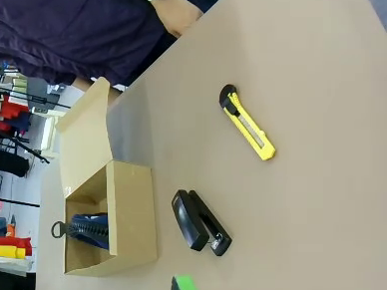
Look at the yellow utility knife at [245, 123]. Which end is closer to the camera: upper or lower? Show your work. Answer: Ends: upper [219, 90]; lower [270, 157]
Axis, lower to upper (right, down, forward): (-0.40, -0.66, 0.63)
Result: Lower
